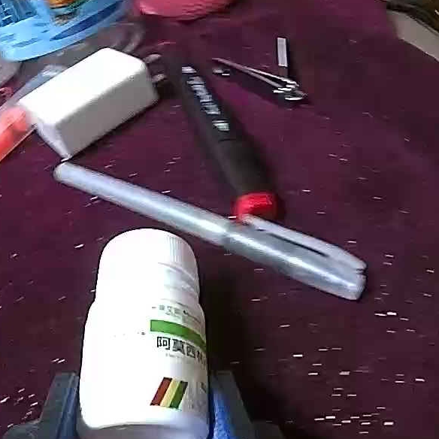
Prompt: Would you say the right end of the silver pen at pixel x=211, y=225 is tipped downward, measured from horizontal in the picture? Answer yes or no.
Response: Yes.

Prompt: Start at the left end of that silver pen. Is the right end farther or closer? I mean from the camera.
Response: Closer.

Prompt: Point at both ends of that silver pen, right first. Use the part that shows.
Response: x=366, y=286 and x=54, y=171

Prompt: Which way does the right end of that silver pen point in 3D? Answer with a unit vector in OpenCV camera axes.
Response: (0.81, 0.29, -0.51)

